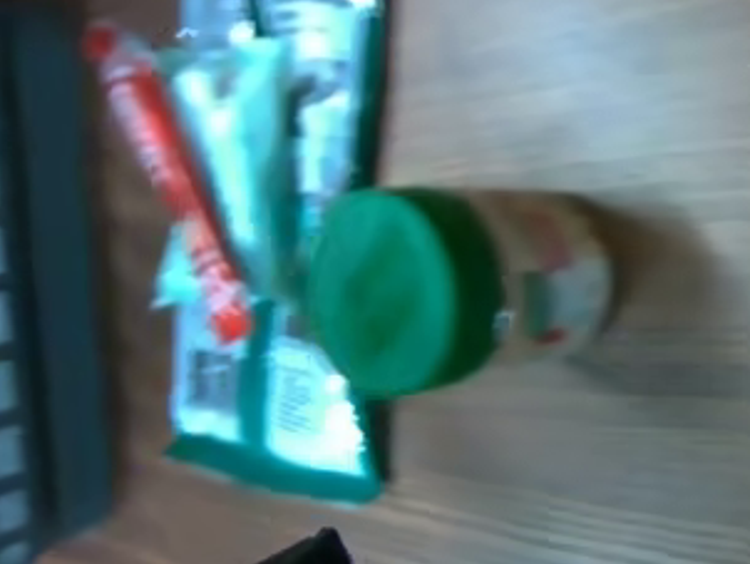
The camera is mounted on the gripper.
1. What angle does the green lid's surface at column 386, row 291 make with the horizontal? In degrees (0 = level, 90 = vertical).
0 deg.
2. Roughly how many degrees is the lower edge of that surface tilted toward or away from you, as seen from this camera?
Away from me by 9 deg.
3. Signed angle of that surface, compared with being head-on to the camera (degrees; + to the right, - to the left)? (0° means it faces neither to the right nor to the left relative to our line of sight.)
-50
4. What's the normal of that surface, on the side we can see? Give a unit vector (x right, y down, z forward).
(-0.76, 0.09, -0.64)
